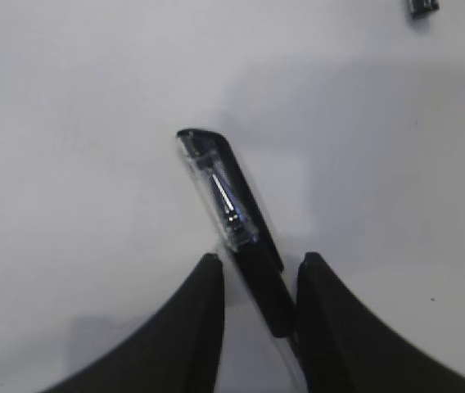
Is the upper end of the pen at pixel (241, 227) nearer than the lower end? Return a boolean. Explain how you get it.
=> Ends: upper (193, 124); lower (291, 334)
Axis, lower to upper (right, down, forward): [-0.42, -0.90, -0.10]
Result: true
